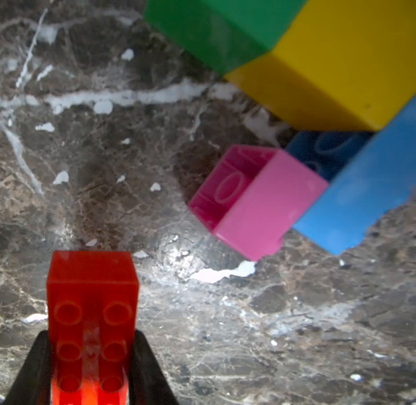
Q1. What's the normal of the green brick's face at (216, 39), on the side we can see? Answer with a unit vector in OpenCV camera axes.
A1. x=-0.59, y=0.80, z=0.02

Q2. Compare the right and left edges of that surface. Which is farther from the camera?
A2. left

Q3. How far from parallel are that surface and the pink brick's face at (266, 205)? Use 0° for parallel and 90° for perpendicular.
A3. 90°

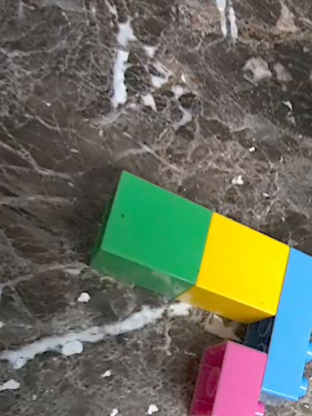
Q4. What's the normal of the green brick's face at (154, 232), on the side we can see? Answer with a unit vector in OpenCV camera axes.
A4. x=0.25, y=-0.30, z=-0.92

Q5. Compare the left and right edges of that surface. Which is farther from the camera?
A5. right

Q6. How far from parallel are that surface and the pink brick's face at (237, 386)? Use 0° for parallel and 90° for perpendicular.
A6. 5°

